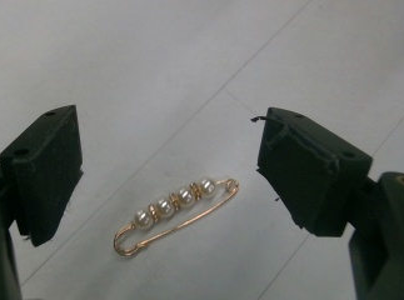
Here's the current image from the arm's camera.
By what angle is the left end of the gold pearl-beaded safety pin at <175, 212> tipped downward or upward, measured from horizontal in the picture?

Downward by 27°

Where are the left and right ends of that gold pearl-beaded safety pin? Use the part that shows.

<112, 244> and <237, 181>

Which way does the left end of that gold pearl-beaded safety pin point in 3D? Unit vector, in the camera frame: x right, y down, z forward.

(-0.86, 0.43, -0.28)

